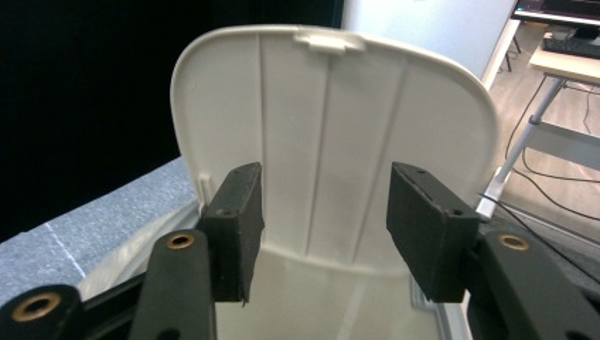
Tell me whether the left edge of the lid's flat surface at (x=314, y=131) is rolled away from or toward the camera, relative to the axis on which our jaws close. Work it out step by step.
Normal (right, down, forward): (-0.26, 0.59, -0.76)
Line between the fingertips: (1.00, 0.01, 0.01)
Result: Away from the camera
